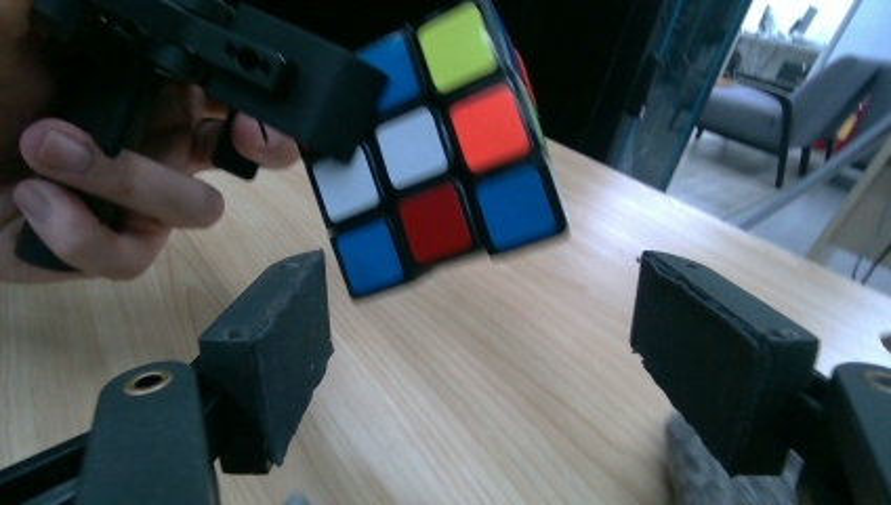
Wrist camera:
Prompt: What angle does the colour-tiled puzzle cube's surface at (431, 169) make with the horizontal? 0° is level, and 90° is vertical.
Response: 73 degrees

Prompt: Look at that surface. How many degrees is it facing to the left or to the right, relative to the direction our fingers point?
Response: left by 9 degrees

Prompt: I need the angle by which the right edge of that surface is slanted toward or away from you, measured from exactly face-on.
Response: toward by 10 degrees

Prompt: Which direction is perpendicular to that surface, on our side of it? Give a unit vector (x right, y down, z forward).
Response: x=-0.14, y=0.24, z=-0.96

